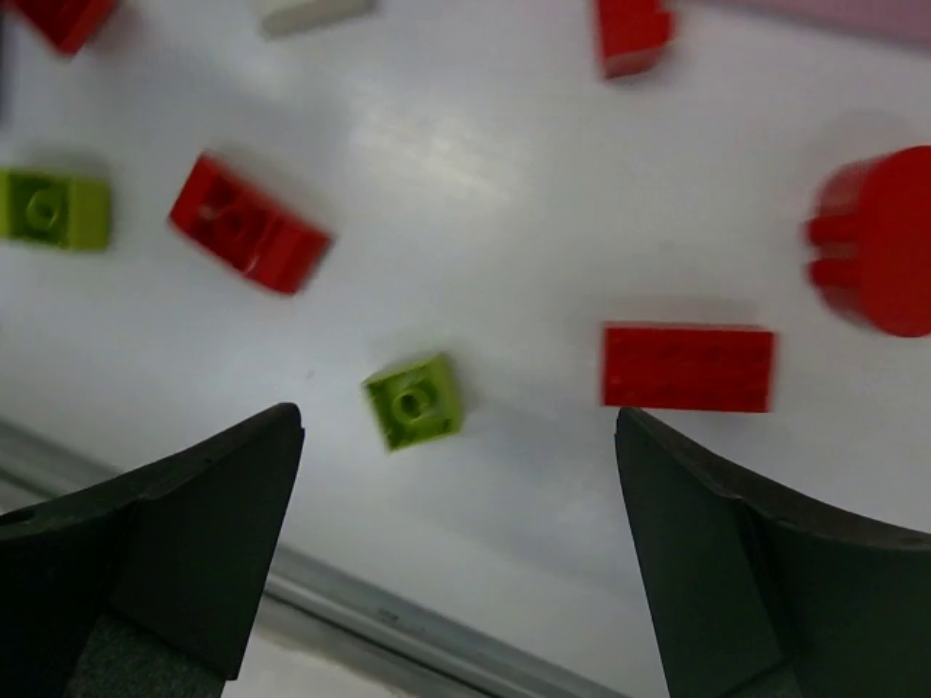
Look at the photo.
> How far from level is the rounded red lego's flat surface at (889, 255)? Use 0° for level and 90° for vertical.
2°
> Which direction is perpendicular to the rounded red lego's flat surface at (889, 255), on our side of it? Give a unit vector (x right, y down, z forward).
[-0.17, 0.21, -0.96]
